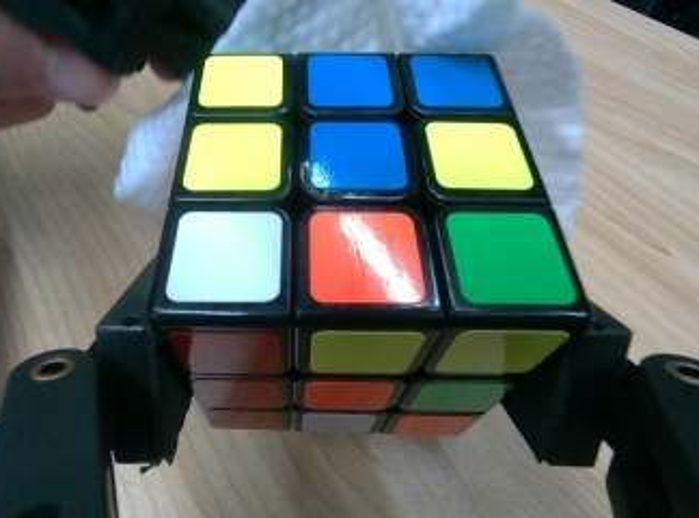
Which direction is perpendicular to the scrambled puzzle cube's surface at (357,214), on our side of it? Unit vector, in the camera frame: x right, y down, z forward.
(0.10, -0.55, -0.83)
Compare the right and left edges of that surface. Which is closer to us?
The left edge
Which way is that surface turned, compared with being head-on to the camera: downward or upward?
Upward
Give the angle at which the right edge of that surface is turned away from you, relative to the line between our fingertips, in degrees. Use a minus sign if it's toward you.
0
